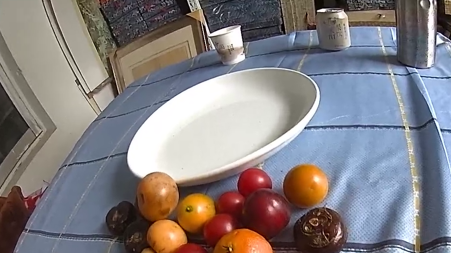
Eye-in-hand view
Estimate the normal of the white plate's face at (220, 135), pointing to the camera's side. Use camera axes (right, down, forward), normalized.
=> (-0.33, -0.81, -0.49)
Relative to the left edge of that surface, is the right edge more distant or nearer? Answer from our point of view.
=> nearer
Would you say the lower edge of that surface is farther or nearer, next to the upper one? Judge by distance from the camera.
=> nearer
